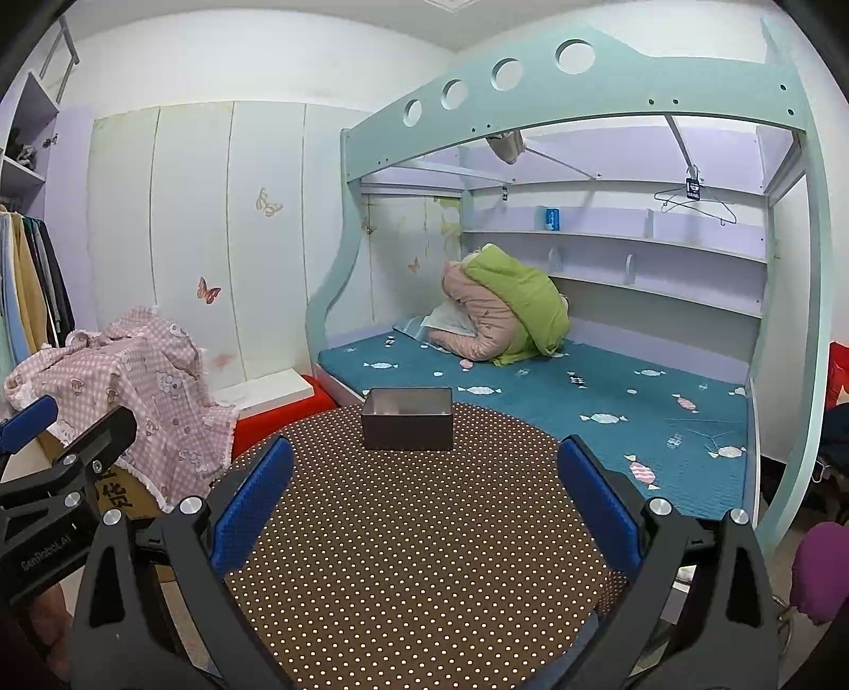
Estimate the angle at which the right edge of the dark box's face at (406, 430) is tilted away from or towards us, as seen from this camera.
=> 7° towards.
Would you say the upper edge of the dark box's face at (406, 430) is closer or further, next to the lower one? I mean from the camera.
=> Closer.
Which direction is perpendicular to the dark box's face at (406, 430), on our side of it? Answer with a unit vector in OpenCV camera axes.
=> x=-0.04, y=0.34, z=-0.94
